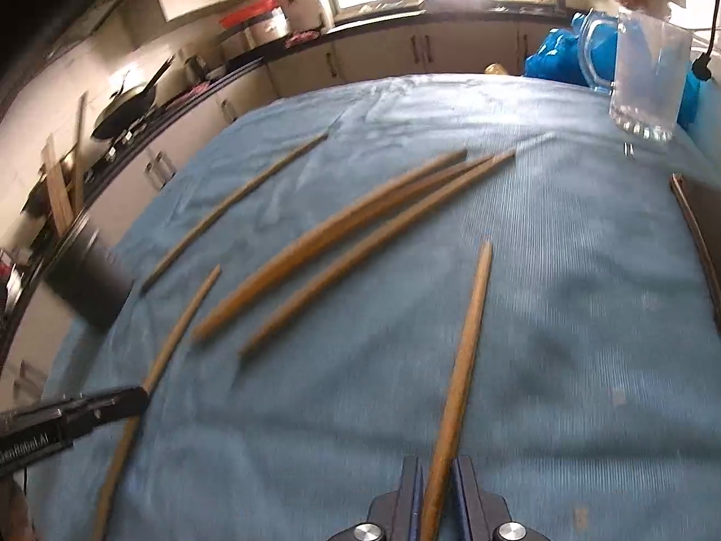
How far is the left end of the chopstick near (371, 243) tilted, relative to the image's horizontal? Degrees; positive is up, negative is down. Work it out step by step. Ends: left (241, 355); right (516, 152)
Result: -36
